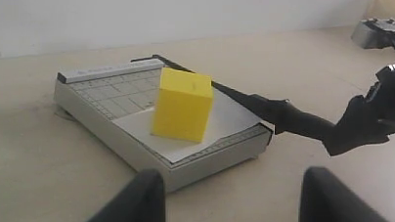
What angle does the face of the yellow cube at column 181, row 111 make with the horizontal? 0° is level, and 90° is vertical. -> 89°
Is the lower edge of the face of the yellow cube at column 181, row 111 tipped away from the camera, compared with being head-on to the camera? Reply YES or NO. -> YES
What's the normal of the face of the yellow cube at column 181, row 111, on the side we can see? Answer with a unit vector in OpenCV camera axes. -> x=0.03, y=0.50, z=-0.86
